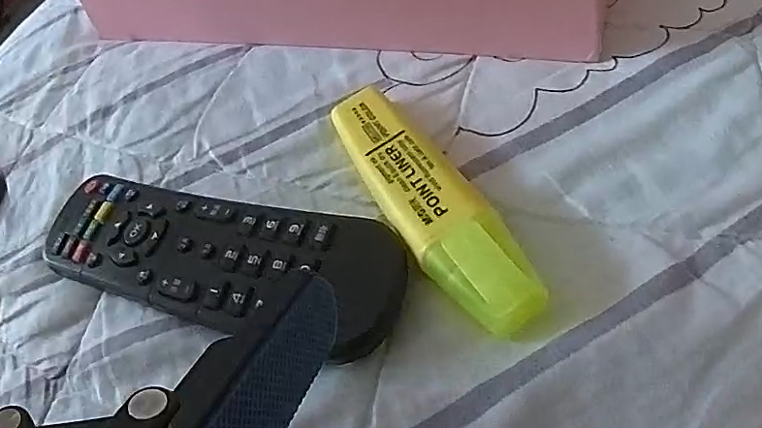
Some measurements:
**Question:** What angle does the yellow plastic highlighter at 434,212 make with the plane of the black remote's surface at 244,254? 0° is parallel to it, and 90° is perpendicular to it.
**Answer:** 3°

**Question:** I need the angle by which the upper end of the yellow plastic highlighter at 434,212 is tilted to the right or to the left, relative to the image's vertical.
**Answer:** To the left by 39°

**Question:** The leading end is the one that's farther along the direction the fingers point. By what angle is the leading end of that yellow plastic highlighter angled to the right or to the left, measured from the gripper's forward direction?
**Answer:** To the left by 43°

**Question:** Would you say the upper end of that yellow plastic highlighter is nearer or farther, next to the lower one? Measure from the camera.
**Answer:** Farther

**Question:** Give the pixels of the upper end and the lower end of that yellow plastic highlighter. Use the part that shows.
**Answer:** 345,98 and 528,322

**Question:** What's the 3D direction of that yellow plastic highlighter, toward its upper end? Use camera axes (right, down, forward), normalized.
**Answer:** (-0.43, -0.61, 0.66)

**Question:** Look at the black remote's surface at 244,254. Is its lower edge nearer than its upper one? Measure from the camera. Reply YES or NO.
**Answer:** YES

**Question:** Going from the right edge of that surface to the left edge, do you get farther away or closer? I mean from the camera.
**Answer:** Farther away

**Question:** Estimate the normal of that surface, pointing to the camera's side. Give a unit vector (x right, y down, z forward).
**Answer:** (-0.28, -0.56, -0.78)

